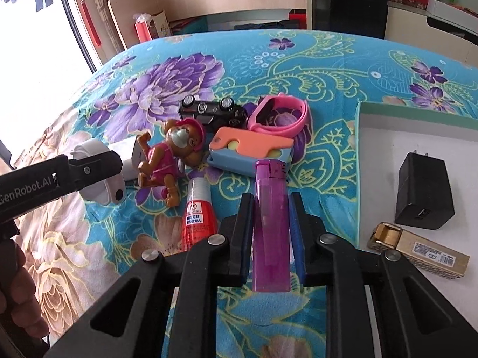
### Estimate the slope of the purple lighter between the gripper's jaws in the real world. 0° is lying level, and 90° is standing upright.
4 deg.

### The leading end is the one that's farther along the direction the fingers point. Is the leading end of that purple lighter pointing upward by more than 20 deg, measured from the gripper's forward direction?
Yep.

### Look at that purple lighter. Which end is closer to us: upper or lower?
Lower.

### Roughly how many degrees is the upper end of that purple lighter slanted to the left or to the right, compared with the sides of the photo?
1 deg left.

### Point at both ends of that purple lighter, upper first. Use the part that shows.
x=269, y=159 and x=272, y=292

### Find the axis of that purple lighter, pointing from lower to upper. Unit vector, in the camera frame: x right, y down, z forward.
x=0.06, y=-0.89, z=0.44

